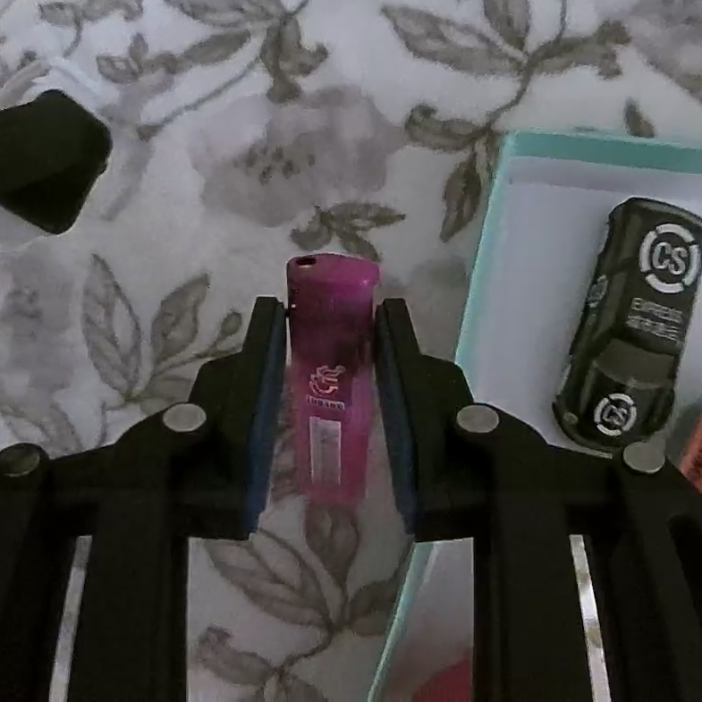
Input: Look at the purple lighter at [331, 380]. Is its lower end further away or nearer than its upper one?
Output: further away
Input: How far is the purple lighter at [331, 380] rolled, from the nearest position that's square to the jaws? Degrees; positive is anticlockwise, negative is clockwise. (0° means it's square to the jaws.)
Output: 1
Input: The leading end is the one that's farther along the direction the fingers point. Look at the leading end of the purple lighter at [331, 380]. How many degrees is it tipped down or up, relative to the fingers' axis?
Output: 73° up
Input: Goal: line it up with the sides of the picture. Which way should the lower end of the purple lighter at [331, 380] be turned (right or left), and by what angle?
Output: turn it 1° left
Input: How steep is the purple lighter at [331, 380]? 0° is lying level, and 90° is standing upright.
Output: 23°
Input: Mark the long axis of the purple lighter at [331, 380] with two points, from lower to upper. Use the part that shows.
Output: [332, 505] and [329, 254]
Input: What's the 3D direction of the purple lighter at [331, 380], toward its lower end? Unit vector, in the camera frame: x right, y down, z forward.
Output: (0.01, 0.96, 0.28)
